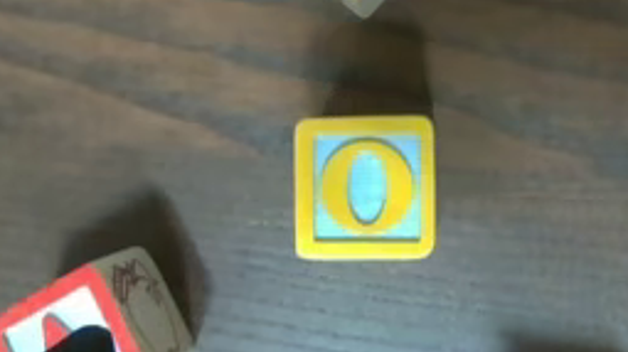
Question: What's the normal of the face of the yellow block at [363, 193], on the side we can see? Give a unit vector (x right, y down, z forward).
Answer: x=-0.16, y=0.05, z=-0.99

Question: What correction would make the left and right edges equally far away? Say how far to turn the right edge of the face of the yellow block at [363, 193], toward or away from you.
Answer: turn it 6° away from me

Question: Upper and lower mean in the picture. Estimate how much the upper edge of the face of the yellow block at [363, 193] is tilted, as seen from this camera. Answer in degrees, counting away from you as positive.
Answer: -4

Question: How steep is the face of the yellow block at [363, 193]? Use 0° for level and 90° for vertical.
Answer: 1°

